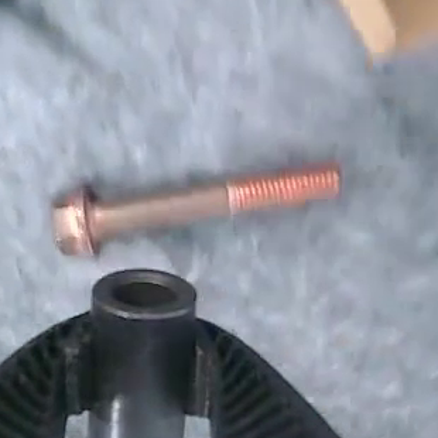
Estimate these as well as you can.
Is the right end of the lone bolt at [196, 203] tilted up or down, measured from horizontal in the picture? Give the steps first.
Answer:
Ends: right [340, 175]; left [53, 230]
Result: up
